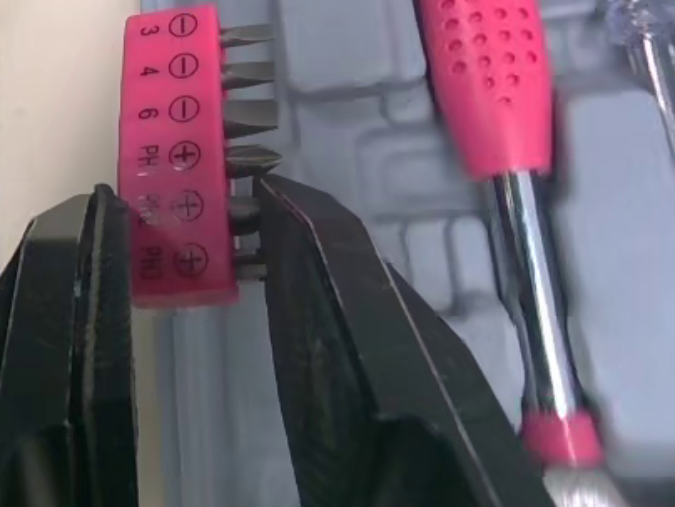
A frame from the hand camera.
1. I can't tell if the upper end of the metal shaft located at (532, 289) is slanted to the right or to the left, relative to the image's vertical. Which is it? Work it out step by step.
Ends: upper (509, 174); lower (556, 415)
Result: To the left.
